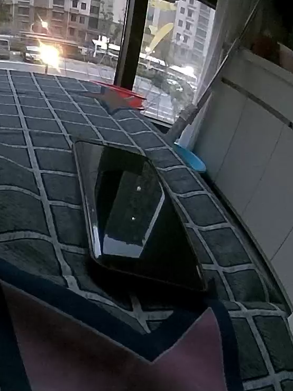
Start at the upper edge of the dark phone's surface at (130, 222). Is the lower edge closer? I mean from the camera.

Yes.

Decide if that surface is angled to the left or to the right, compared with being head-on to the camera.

To the right.

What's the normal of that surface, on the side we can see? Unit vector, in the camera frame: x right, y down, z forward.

[0.36, -0.82, -0.44]

